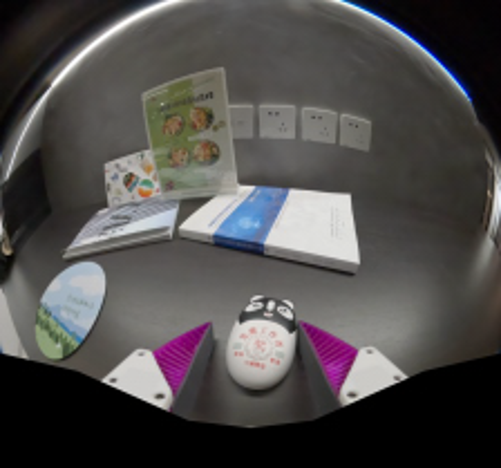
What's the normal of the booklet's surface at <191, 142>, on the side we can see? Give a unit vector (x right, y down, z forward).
[-0.12, 0.54, -0.84]
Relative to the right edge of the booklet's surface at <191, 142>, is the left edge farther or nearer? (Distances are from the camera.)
farther
